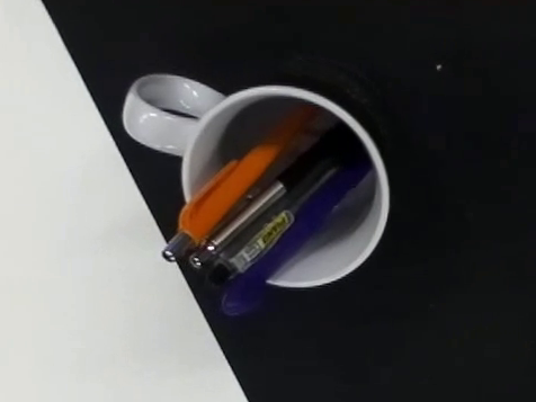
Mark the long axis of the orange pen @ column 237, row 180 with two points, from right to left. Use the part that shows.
column 312, row 105 and column 161, row 255
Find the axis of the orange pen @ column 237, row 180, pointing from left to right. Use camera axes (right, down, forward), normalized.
[0.56, -0.60, 0.58]
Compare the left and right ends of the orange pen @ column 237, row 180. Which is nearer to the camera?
The left end
